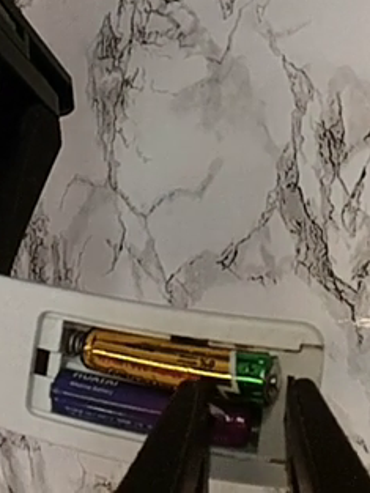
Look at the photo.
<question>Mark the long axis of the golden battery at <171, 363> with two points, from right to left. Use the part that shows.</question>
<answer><280, 377> and <62, 341></answer>
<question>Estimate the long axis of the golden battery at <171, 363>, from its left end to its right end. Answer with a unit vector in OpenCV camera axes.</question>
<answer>(0.94, 0.08, -0.34)</answer>
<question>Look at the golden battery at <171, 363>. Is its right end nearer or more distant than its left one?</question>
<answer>nearer</answer>
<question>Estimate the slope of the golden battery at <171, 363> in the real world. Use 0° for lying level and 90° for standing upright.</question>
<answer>11 degrees</answer>
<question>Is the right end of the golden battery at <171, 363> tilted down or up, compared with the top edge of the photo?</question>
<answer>down</answer>
